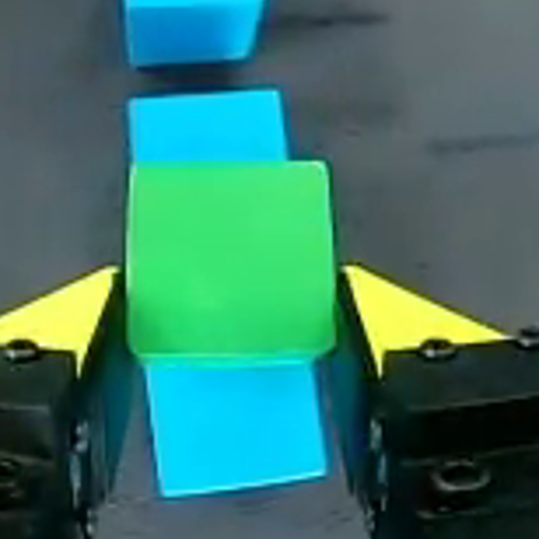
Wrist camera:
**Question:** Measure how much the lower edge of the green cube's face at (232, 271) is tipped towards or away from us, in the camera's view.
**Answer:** Towards by 8 degrees

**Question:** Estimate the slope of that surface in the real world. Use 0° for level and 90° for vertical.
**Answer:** 3 degrees

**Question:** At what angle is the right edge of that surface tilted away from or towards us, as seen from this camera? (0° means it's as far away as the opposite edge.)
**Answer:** Away by 2 degrees

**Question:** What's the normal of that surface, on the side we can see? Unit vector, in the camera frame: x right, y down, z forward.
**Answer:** x=0.07, y=-0.15, z=-0.99

